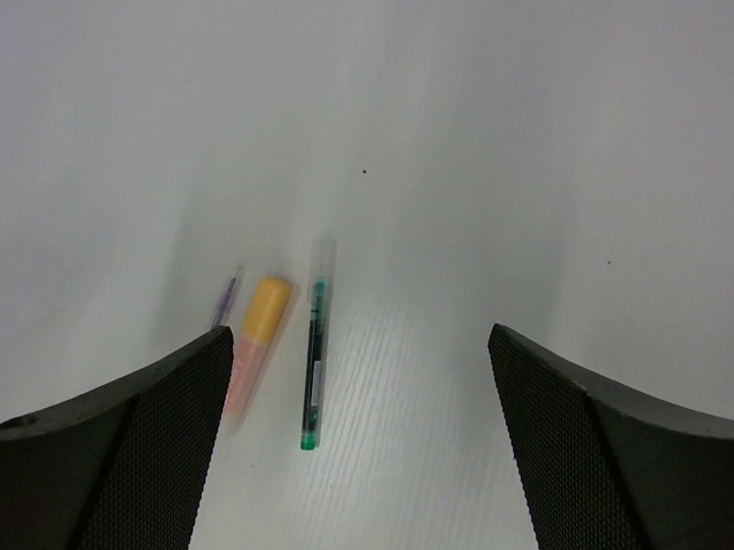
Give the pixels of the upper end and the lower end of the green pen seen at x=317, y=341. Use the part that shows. x=323, y=239 and x=310, y=449
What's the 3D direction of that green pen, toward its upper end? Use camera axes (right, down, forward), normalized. [0.05, -0.98, 0.18]
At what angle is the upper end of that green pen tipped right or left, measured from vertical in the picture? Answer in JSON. {"direction": "right", "degrees": 4}
